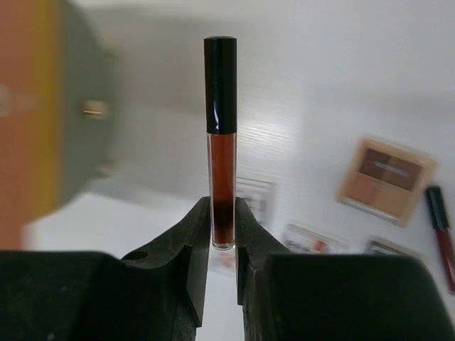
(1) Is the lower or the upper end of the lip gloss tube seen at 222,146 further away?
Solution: Lower
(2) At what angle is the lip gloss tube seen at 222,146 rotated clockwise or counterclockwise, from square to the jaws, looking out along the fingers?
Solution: 1° CCW
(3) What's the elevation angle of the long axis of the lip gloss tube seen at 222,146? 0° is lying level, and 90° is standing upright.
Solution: 15°
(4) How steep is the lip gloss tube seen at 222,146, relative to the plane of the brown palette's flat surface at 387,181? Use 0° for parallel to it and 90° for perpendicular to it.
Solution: 15°
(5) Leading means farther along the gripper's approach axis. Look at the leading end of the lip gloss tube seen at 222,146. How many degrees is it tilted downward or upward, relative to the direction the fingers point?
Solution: 64° up
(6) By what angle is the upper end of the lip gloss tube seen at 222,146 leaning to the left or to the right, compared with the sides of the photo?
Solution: 1° left
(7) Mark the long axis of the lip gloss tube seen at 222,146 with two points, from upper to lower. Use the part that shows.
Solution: 219,36 and 225,249
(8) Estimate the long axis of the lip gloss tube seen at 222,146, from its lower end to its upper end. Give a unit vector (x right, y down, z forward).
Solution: x=-0.02, y=-0.91, z=-0.40
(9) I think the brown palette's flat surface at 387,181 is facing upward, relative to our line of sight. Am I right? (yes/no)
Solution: No
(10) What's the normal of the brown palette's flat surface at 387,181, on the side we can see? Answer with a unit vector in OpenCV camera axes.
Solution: x=-0.34, y=0.14, z=-0.93
